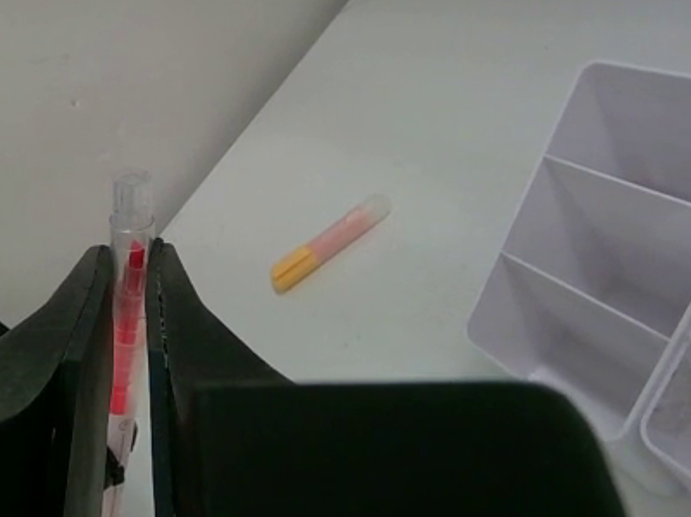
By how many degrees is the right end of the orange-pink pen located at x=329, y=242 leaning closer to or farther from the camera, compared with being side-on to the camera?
0°
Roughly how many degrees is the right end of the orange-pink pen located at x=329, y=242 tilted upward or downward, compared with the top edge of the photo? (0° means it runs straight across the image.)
up by 36°
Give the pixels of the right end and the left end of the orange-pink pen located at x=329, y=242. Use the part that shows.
x=387, y=199 and x=271, y=284
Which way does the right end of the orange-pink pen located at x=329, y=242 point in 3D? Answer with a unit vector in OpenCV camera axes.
x=0.80, y=-0.60, z=0.01
